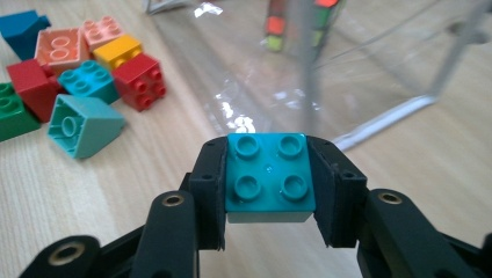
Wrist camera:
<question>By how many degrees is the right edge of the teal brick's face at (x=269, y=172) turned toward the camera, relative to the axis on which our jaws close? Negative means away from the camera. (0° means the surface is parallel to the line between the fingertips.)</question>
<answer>0</answer>
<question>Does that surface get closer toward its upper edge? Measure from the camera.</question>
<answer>No.</answer>
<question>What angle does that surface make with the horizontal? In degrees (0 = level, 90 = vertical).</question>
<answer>4°.</answer>
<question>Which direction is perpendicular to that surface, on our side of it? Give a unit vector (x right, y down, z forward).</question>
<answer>[0.02, -0.53, -0.85]</answer>
